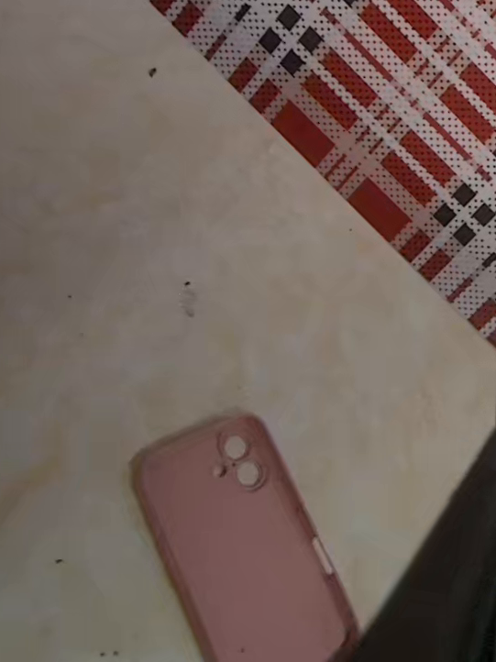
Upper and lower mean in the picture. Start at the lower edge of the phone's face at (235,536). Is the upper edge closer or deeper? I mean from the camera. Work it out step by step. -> Normal (right, down, forward): x=0.45, y=-0.51, z=-0.73
Result: Deeper.
